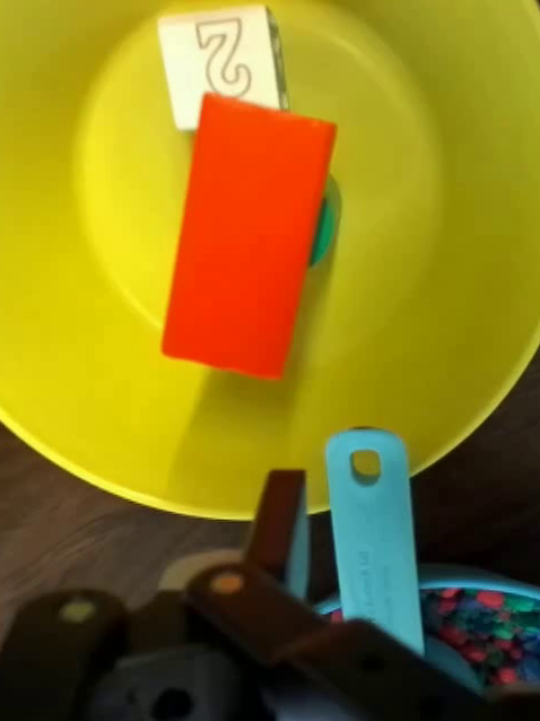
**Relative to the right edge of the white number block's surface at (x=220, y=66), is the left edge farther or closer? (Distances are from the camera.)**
Farther.

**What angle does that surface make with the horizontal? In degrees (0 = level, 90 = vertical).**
3°.

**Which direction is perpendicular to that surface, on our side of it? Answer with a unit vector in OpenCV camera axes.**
[-0.11, 0.21, -0.97]

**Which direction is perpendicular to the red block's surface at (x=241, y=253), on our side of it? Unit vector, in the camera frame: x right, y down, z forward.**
[-0.13, 0.27, -0.95]

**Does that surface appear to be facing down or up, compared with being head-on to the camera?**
Down.

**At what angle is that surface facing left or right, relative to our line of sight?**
9° left.

